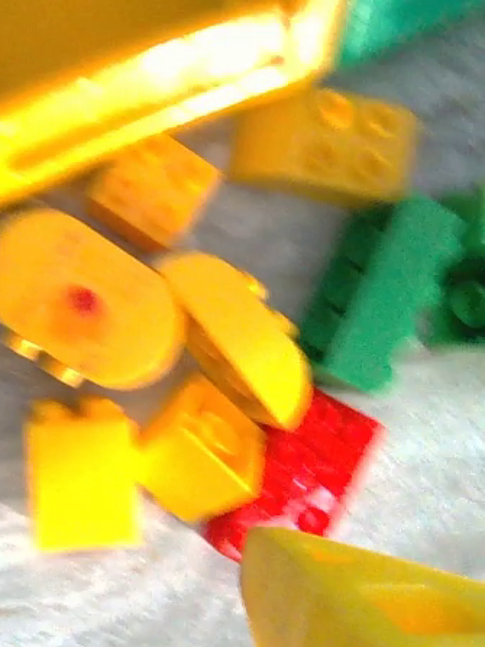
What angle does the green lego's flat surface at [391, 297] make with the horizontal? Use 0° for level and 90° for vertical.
2 degrees.
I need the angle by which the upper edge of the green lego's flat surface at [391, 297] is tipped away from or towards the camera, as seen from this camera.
Away from the camera by 5 degrees.
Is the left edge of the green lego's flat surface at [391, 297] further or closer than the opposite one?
Closer.
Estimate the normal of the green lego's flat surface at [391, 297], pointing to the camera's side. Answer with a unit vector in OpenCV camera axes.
[0.39, -0.04, -0.92]
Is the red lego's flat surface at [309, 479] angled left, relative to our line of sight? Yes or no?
No.
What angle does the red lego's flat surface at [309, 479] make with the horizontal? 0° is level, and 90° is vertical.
2 degrees.
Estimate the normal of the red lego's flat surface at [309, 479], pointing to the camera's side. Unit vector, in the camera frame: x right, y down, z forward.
[0.42, 0.00, -0.91]
